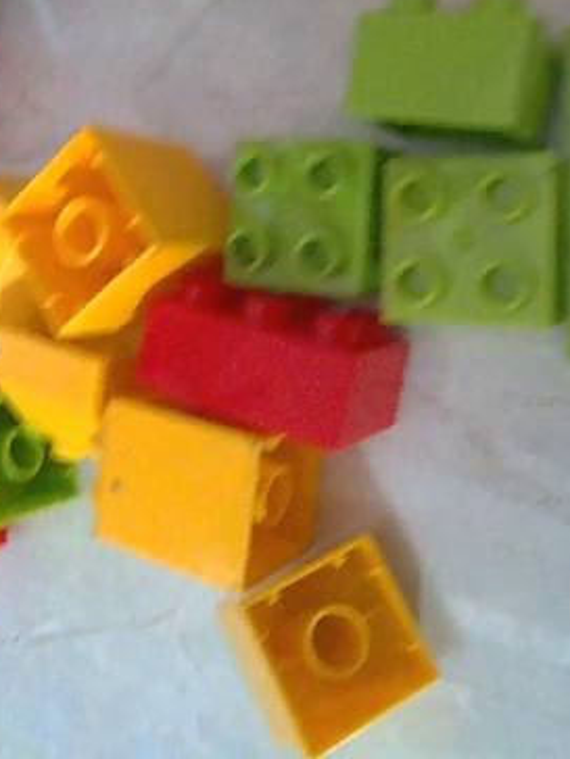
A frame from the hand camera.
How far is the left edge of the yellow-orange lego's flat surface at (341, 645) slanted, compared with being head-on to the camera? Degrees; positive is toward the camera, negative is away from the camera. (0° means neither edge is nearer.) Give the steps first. Normal (right, down, forward): [0.17, -0.33, -0.93]
Result: 13
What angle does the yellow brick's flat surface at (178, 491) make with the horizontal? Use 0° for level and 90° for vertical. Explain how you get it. Normal (right, down, forward): [-0.47, 0.12, -0.88]
Up: [-0.47, 0.11, -0.88]
Result: 1°.
